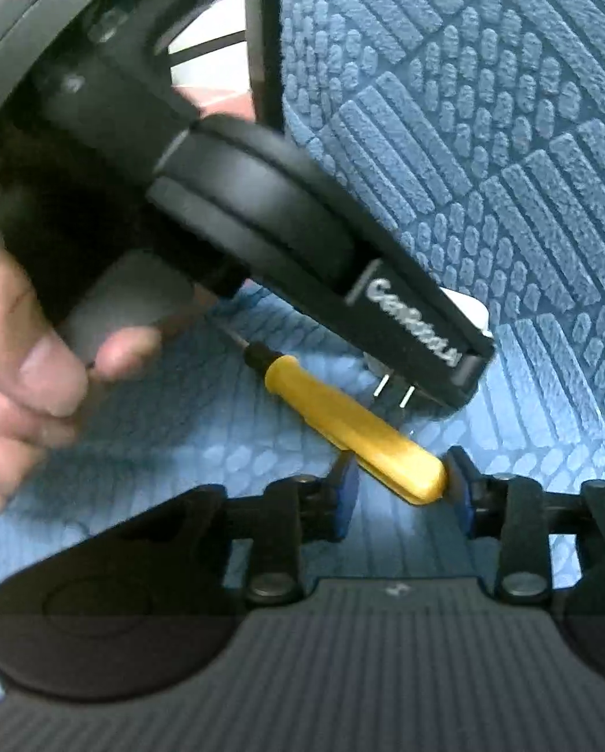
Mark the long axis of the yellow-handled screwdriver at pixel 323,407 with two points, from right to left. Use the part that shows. 442,494 and 209,315
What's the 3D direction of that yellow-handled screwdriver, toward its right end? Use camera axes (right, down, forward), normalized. (0.63, 0.47, -0.61)
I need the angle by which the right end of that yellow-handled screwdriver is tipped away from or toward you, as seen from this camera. Toward me by 38°.
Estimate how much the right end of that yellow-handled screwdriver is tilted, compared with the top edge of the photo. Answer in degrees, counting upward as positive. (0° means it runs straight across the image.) -38
